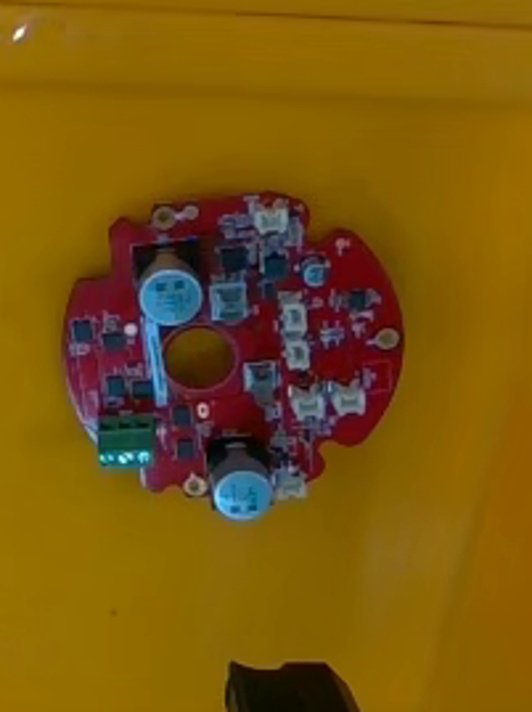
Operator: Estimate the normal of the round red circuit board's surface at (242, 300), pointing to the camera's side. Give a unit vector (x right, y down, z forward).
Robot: (0.12, 0.48, -0.87)
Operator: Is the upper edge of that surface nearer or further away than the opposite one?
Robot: Nearer
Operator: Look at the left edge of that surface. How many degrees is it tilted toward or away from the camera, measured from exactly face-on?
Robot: 7° toward the camera
